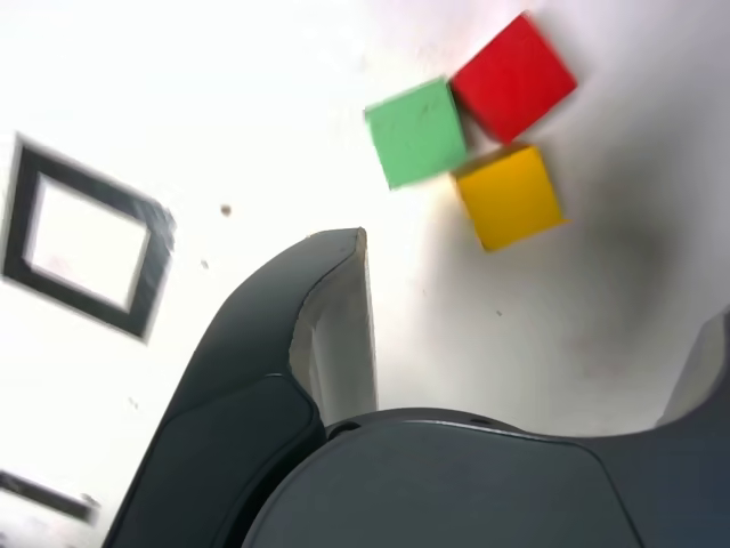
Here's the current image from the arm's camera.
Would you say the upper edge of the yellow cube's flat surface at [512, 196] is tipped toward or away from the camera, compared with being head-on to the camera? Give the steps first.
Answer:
Normal (right, down, forward): [-0.07, 0.34, -0.94]
Result: toward
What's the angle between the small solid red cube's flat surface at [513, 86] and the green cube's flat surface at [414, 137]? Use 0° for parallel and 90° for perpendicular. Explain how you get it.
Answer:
Normal (right, down, forward): [-0.07, 0.33, -0.94]
Other normal: [-0.10, 0.36, -0.93]
Result: 2°
